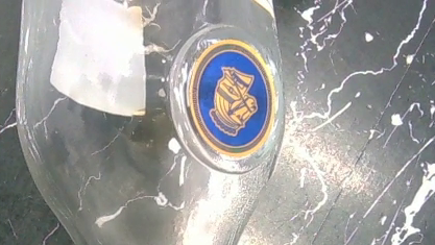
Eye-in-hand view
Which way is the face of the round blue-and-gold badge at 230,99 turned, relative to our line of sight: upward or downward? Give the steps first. Normal (right, down, forward): [0.54, -0.16, -0.83]
Result: up
